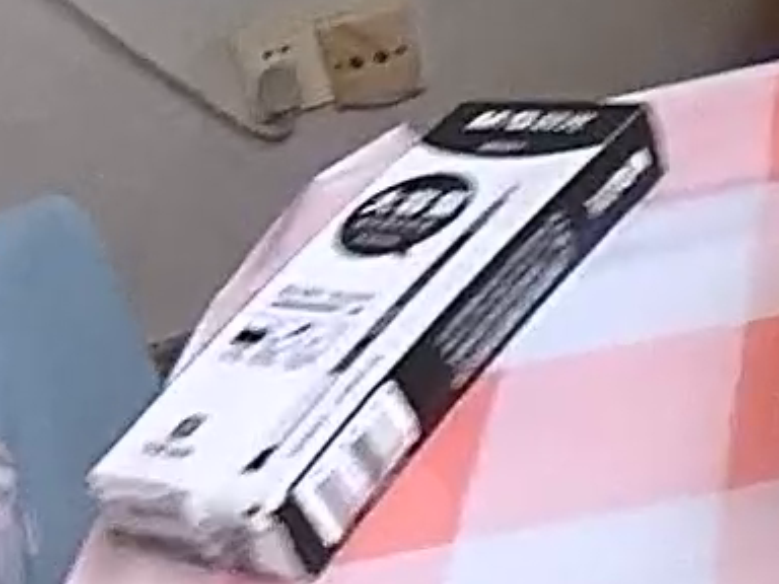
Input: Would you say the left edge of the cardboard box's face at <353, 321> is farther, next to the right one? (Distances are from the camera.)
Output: Yes
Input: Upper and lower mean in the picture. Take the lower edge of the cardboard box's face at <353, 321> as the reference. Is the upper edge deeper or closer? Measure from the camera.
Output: Deeper
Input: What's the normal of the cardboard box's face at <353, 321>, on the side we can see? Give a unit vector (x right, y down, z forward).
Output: (-0.35, -0.81, -0.47)
